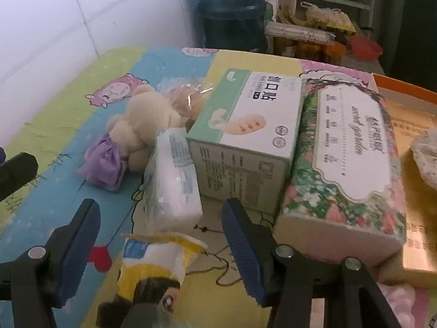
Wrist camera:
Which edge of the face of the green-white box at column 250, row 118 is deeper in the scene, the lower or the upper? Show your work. Normal (right, down, forward): x=-0.11, y=-0.61, z=-0.78
Result: the upper edge
